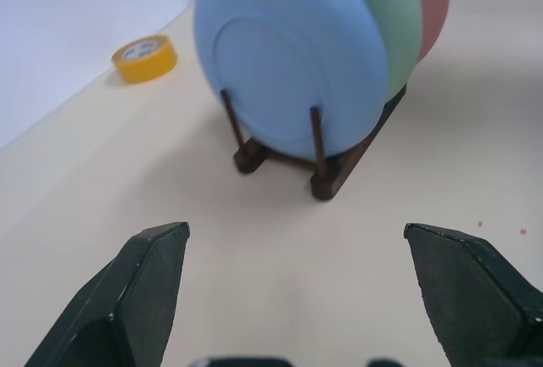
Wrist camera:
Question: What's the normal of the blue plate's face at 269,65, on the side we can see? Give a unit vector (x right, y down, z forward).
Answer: x=-0.53, y=0.67, z=-0.52

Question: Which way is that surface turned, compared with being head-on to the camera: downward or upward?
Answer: Down

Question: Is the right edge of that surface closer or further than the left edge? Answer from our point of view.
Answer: Closer

